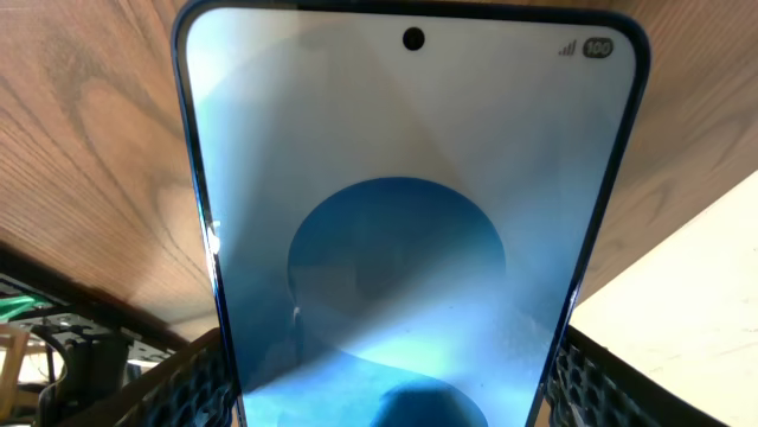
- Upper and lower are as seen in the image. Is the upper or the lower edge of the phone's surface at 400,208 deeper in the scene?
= the lower edge
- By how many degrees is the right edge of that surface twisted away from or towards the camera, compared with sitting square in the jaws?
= 1° towards the camera
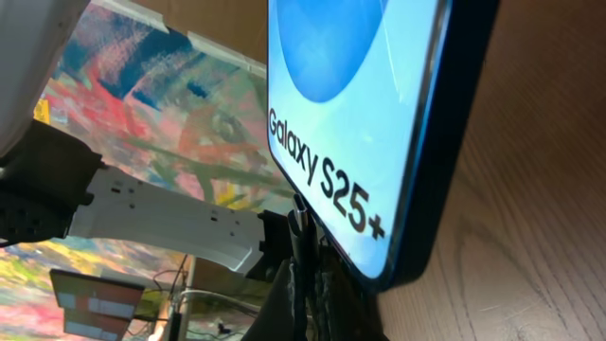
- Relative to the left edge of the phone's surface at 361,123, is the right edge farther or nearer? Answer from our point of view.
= nearer
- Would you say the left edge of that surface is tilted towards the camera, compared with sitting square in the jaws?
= no
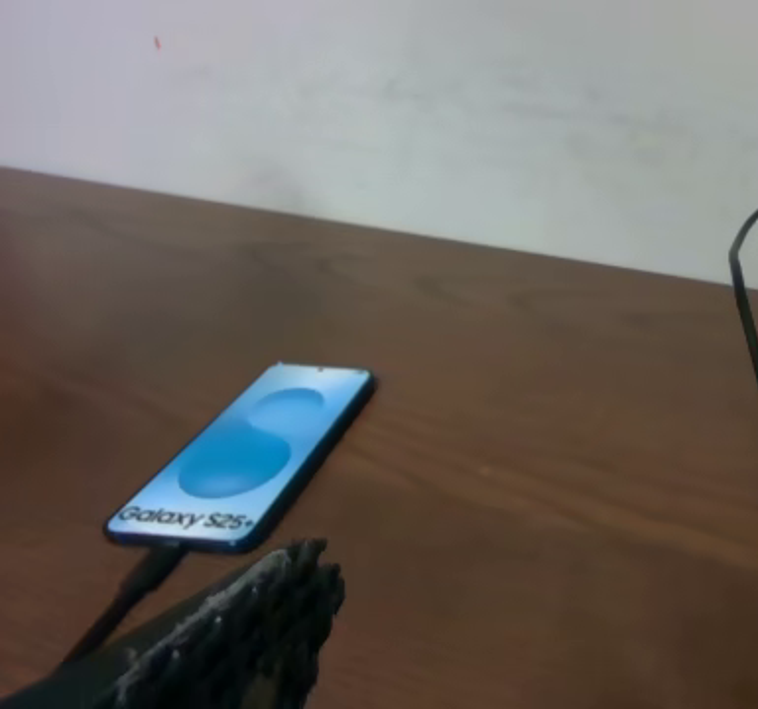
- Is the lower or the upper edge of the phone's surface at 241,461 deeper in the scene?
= the upper edge
